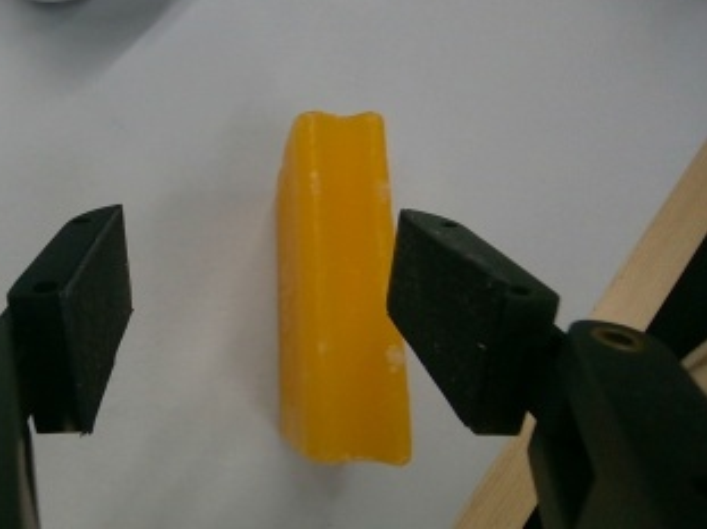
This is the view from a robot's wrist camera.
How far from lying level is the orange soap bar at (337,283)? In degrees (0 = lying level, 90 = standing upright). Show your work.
Ends: lower (345,462); upper (328,110)
Axis, upper to lower (right, down, forward): x=0.05, y=0.98, z=-0.17
Up: x=0.27, y=-0.26, z=-0.93
Result: 5°

